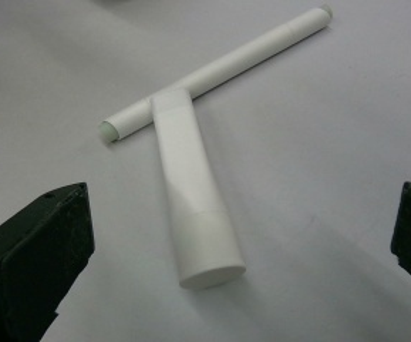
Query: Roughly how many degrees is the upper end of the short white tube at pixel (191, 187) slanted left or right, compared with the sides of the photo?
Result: 13 degrees left
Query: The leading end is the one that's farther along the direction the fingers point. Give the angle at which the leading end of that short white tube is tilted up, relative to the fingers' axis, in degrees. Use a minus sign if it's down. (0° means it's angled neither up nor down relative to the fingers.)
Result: 40
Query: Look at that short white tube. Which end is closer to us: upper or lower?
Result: Lower
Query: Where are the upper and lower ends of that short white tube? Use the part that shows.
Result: (169, 91) and (213, 285)
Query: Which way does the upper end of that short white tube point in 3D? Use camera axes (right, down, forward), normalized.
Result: (-0.22, -0.82, 0.53)
